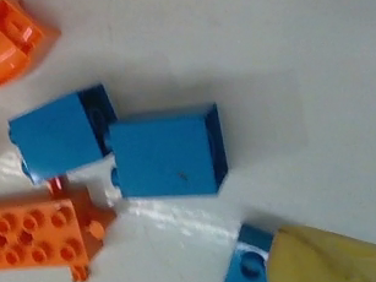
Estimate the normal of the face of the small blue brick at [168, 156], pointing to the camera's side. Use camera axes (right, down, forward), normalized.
(-0.21, 0.21, -0.96)
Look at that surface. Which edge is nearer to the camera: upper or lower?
The upper edge.
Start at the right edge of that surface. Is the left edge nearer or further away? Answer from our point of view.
Further away.
